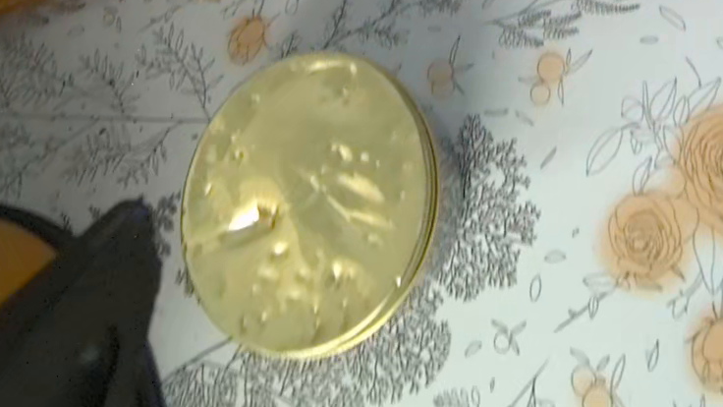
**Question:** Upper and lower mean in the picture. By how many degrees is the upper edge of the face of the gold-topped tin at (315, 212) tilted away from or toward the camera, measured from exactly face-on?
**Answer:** away by 1°

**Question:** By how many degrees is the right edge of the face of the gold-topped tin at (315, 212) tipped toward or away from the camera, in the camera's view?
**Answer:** toward by 20°

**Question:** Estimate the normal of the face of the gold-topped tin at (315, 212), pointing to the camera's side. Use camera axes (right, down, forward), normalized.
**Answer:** x=-0.29, y=-0.02, z=-0.96

